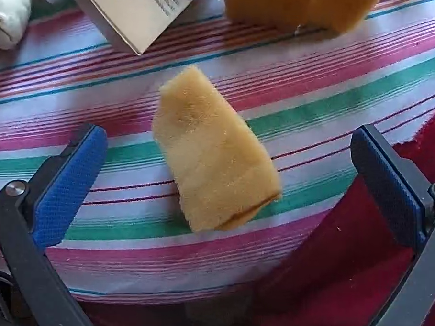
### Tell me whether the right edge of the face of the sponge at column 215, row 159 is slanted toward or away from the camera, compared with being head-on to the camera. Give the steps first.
Normal (right, down, forward): (-0.41, 0.09, -0.91)
Result: toward the camera

